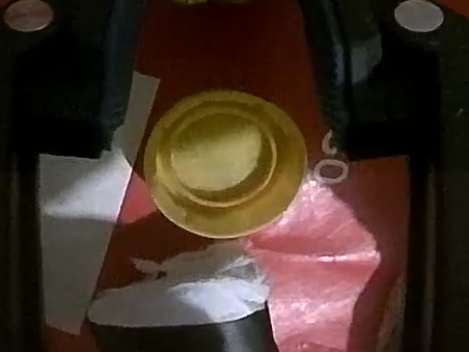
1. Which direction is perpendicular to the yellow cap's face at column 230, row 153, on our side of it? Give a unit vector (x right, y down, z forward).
(0.04, 0.37, -0.93)
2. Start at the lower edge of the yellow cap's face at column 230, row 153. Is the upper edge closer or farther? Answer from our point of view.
closer
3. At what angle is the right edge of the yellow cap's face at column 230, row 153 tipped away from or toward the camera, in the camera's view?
2° away
